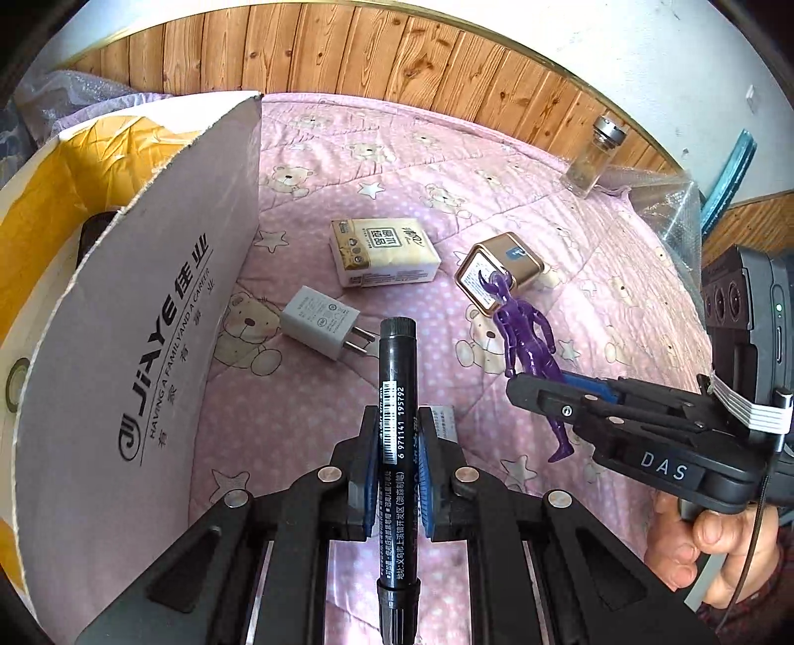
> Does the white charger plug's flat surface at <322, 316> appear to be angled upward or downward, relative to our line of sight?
upward
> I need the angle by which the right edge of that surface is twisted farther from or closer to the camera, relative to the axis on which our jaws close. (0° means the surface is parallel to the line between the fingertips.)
farther from the camera by 13 deg
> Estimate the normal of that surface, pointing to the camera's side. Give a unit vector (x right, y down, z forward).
(0.25, -0.55, -0.80)
